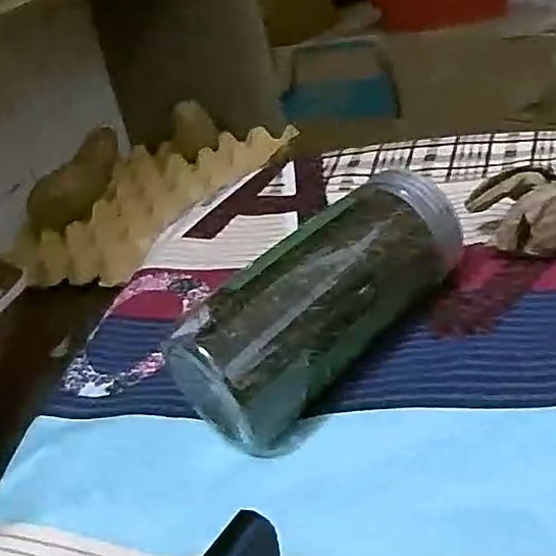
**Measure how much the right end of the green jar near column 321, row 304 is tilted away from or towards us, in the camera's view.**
away by 29 degrees

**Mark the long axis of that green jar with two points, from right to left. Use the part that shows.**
column 449, row 196 and column 200, row 418

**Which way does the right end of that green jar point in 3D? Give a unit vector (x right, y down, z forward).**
[0.71, -0.57, 0.42]

